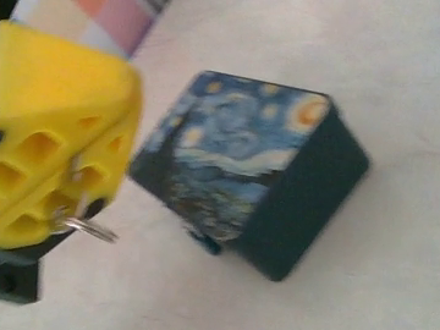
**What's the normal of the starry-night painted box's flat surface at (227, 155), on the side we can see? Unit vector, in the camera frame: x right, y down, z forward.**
[-0.57, -0.54, -0.62]

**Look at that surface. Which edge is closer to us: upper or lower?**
Lower

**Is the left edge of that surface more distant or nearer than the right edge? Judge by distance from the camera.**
More distant

